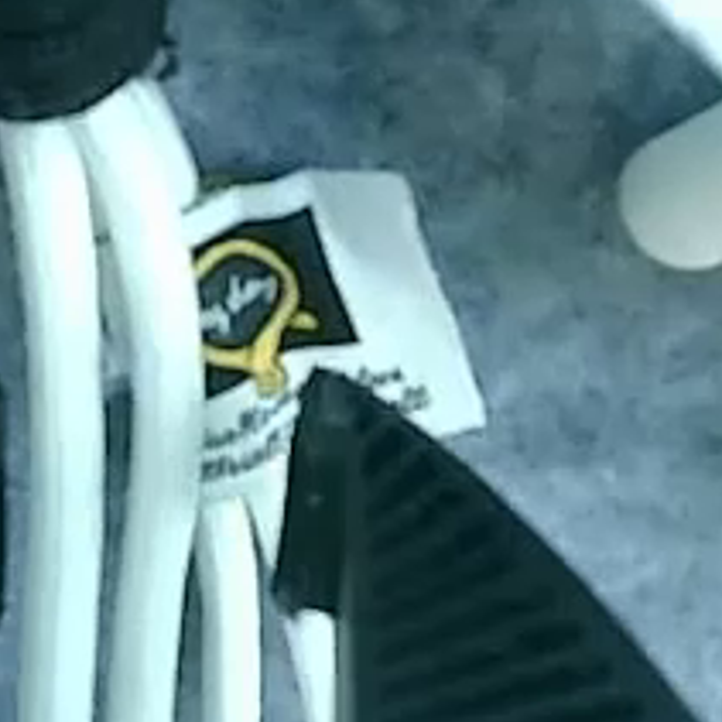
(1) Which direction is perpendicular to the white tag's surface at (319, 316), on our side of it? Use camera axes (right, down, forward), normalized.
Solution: x=0.18, y=0.48, z=-0.86
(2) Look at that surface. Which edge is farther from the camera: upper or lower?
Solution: The lower edge.
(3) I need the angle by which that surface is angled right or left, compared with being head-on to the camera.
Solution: Right by 10°.
